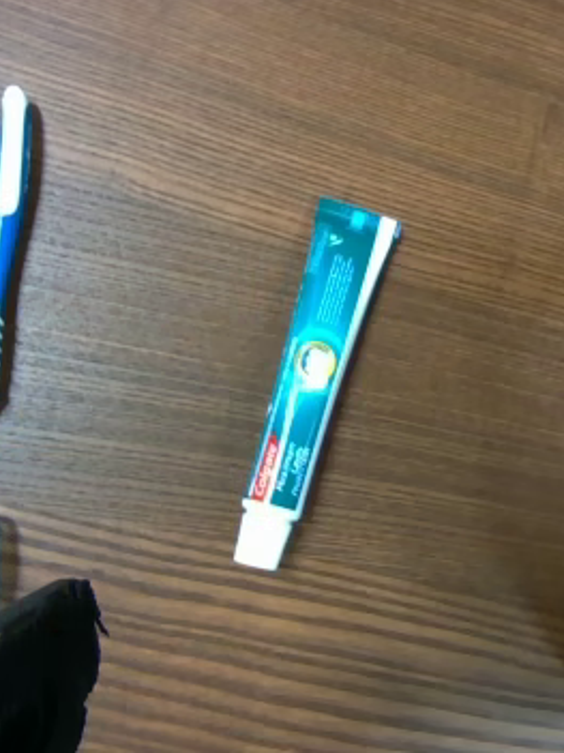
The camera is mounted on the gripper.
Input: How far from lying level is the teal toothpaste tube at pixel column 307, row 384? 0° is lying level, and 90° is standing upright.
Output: 5°
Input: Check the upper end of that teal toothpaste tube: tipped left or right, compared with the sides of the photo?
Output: Right
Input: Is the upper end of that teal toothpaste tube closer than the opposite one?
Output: No
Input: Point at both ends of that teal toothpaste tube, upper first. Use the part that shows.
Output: column 360, row 208 and column 253, row 566
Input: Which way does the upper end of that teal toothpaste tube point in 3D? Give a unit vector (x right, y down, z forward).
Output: [0.28, -0.94, 0.20]
